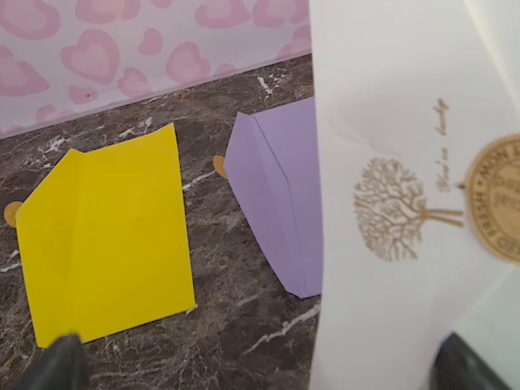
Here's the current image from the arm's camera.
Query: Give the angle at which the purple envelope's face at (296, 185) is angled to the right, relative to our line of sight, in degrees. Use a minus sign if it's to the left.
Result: -7
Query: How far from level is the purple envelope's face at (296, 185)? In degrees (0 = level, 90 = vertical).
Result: 2 deg.
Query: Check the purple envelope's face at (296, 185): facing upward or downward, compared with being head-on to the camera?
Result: Up.
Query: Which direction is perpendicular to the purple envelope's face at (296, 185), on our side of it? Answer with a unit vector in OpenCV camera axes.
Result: [-0.14, -0.64, -0.75]
